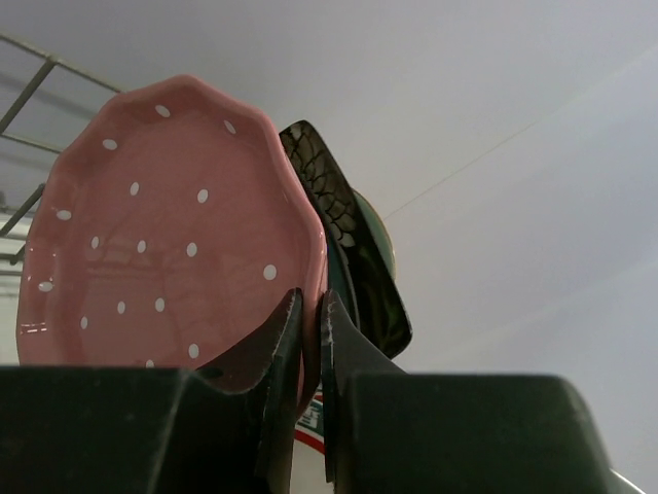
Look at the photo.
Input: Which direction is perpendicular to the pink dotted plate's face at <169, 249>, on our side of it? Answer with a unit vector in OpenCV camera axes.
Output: x=-0.37, y=-0.14, z=-0.92
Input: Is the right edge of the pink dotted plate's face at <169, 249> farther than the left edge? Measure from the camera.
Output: no
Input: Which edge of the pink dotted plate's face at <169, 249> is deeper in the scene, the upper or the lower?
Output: the upper edge
